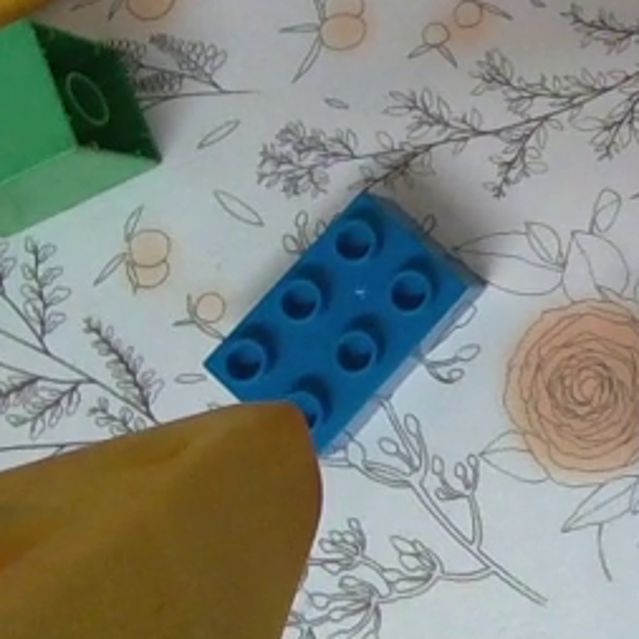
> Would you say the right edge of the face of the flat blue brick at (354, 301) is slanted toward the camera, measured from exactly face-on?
Yes
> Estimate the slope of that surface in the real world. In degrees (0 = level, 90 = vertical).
0 degrees
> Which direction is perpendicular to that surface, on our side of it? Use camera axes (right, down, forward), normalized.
(-0.37, 0.04, -0.93)
